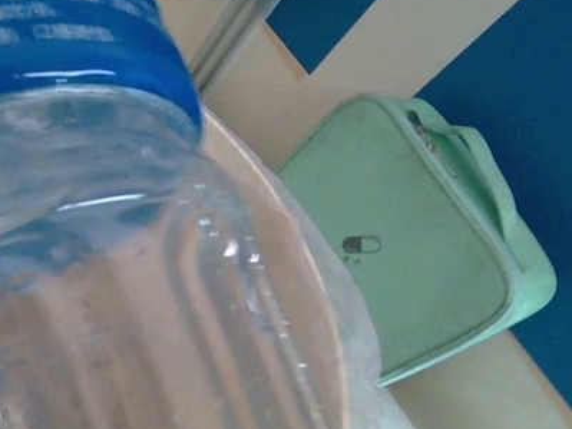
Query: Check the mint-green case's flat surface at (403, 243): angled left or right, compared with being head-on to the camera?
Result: Left.
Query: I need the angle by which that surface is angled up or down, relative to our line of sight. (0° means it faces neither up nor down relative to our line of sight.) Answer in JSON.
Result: {"direction": "down", "degrees": 8}
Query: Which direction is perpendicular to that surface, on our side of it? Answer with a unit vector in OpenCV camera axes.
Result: [-0.61, 0.09, -0.78]
